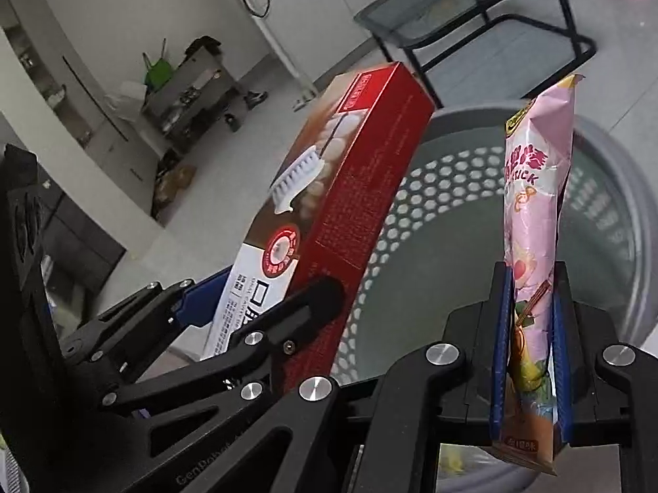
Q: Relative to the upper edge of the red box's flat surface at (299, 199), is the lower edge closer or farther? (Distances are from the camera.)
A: Closer.
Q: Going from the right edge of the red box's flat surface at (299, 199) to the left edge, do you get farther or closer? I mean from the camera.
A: Farther.
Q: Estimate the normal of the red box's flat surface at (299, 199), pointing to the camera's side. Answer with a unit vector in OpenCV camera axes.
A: [-0.67, -0.41, -0.62]
